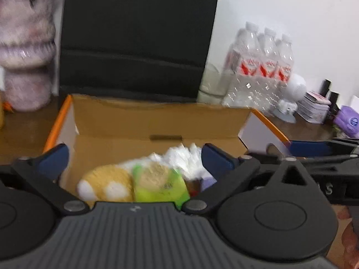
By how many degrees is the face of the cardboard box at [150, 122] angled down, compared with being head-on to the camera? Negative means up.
34
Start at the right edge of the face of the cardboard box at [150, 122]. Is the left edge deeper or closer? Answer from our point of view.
Closer.
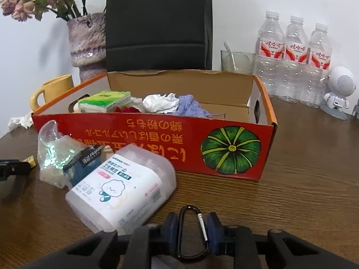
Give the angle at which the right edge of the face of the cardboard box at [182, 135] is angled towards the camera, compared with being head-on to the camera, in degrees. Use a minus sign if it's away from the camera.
16
